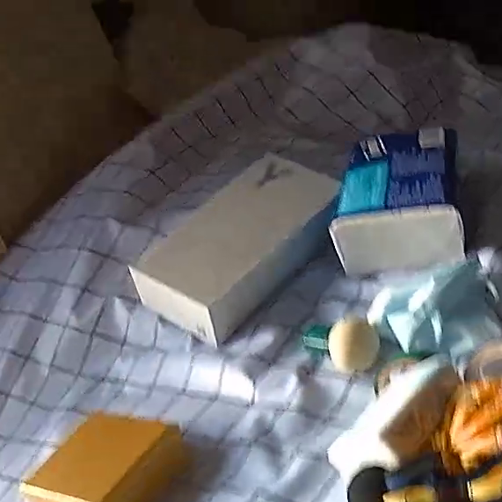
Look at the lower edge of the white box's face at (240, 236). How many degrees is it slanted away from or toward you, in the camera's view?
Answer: Toward by 46 degrees
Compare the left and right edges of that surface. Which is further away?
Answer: Left
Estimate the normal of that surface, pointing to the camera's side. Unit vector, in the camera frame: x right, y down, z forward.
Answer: x=-0.12, y=-0.69, z=-0.71
